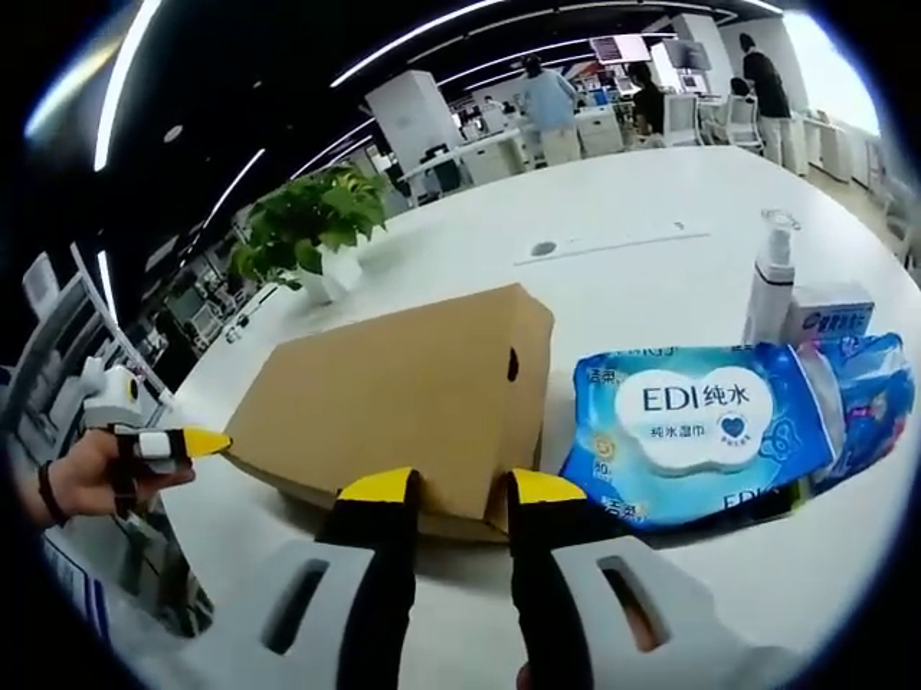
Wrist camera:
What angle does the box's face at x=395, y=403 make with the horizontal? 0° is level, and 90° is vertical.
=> 7 degrees
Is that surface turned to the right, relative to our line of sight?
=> No
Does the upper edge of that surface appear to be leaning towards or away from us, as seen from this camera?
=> Away from us
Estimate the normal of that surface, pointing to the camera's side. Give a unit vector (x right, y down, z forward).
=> x=-0.41, y=-0.61, z=-0.67
